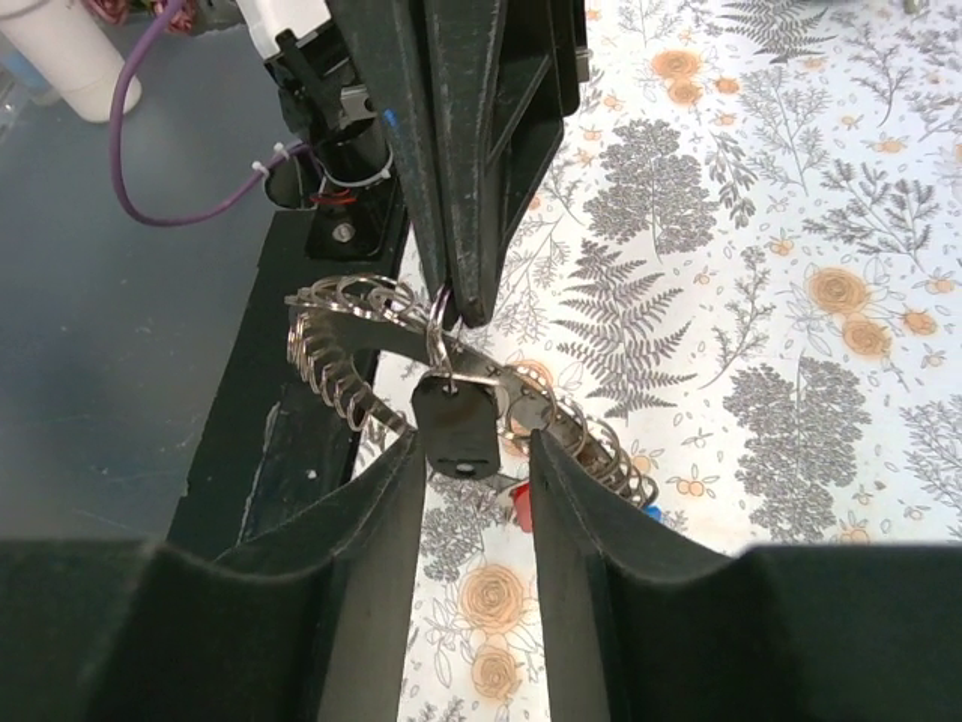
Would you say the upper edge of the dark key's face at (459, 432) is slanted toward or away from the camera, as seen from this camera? toward the camera
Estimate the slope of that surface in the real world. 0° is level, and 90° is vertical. 69 degrees
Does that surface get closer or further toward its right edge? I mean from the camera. closer
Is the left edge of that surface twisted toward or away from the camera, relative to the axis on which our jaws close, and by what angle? 4 degrees away from the camera
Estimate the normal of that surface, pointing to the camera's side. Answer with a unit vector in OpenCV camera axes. [-0.08, 0.65, -0.76]
